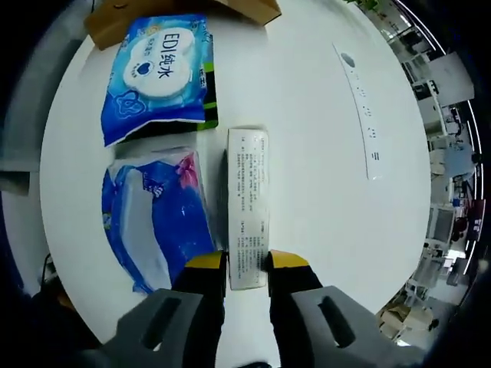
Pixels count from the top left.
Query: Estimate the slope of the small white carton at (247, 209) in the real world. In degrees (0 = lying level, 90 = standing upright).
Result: 0 degrees.
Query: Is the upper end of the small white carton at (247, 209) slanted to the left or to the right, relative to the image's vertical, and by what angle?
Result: 0 degrees.
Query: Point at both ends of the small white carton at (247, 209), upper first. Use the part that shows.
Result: (248, 128) and (247, 289)
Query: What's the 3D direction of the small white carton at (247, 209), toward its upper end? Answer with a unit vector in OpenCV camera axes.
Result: [0.00, -1.00, 0.00]
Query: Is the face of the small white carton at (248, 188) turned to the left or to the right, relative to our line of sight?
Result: Right.
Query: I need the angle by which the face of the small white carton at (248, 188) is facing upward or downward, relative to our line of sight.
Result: 2 degrees down.
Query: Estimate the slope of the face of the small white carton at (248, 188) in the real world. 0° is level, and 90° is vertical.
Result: 4 degrees.
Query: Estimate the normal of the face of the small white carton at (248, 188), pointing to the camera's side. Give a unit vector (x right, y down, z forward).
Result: [0.13, 0.00, -0.99]
